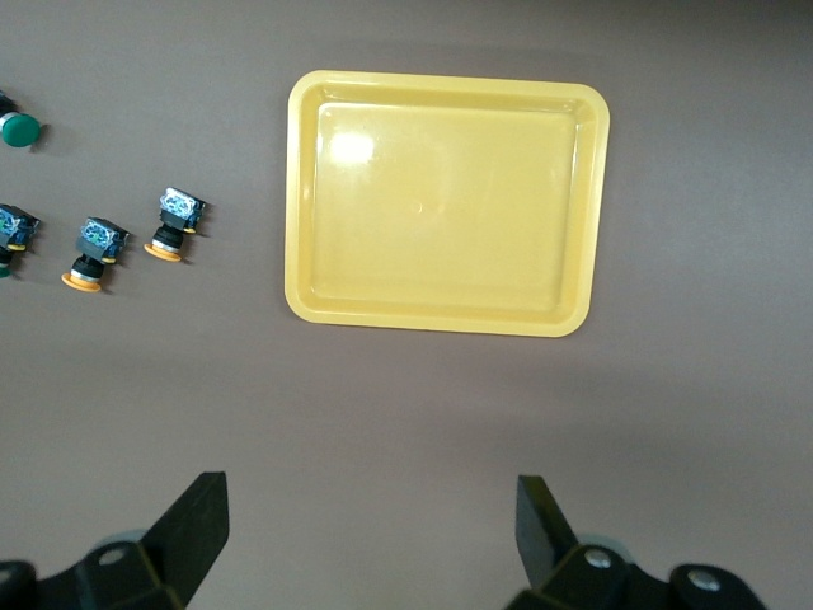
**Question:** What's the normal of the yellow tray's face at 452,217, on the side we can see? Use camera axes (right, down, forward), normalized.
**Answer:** (-0.03, 0.15, -0.99)

